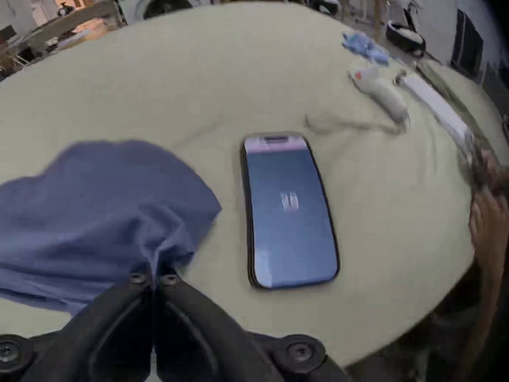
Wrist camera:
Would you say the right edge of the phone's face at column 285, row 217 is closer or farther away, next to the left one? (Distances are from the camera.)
farther away
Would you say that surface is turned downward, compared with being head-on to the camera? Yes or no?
no
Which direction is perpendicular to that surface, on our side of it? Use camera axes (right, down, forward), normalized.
x=0.12, y=-0.55, z=-0.83
